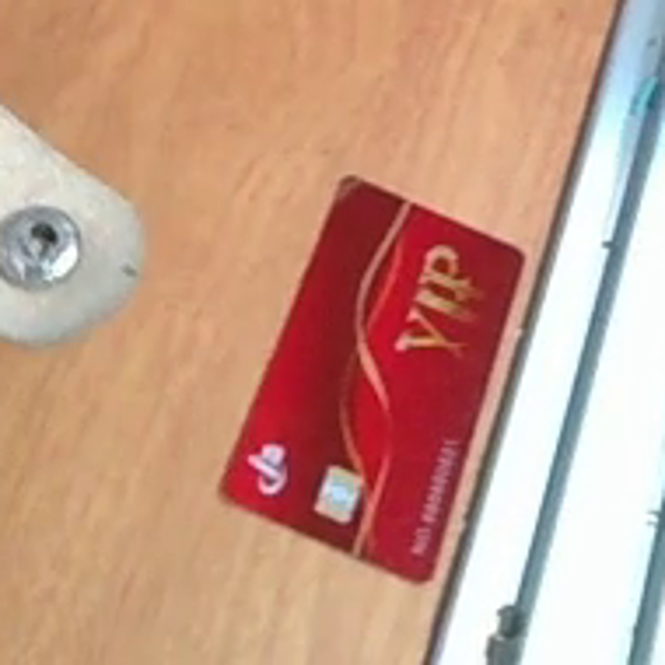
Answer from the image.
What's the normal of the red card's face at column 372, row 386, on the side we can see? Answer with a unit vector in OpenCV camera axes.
x=0.21, y=-0.21, z=-0.95
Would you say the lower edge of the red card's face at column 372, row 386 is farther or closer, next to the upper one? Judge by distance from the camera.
Closer.
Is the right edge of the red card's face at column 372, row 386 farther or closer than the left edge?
Farther.
